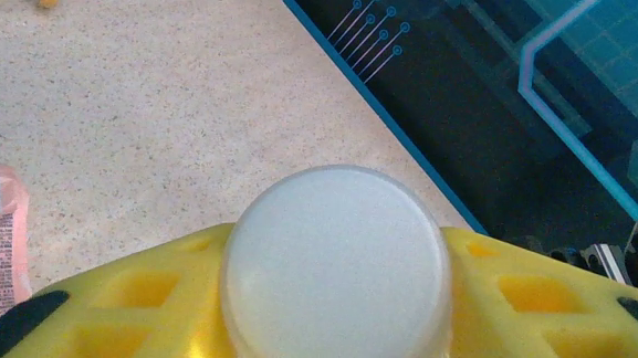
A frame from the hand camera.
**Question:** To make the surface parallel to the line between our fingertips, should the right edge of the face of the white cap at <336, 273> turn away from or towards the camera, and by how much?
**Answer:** turn it towards the camera by 2°

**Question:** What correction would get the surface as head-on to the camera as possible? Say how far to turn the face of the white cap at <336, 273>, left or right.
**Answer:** turn it left by 2°

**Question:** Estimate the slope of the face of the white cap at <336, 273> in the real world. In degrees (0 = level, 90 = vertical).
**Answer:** 32°

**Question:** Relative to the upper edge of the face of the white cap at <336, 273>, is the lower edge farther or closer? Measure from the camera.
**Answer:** closer

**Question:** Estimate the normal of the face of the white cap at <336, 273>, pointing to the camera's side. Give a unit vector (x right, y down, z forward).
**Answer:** (-0.01, -0.51, -0.86)

